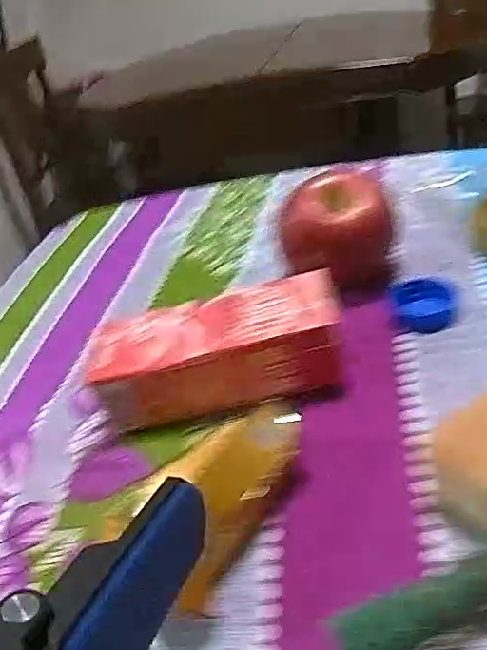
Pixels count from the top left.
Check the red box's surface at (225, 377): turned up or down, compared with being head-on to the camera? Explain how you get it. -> Normal (right, down, forward): [-0.01, 0.47, -0.88]
Result: Down
